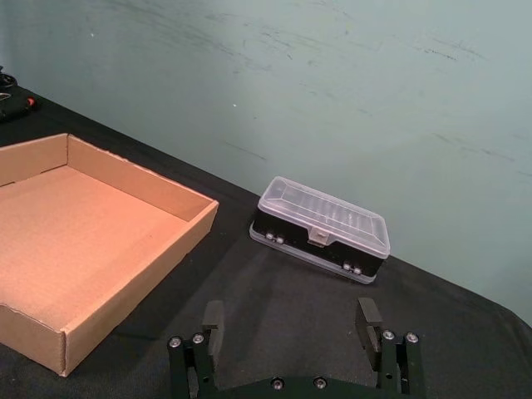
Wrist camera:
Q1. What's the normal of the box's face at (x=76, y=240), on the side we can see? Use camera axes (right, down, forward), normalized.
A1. [0.31, -0.84, -0.44]

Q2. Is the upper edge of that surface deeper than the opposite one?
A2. yep

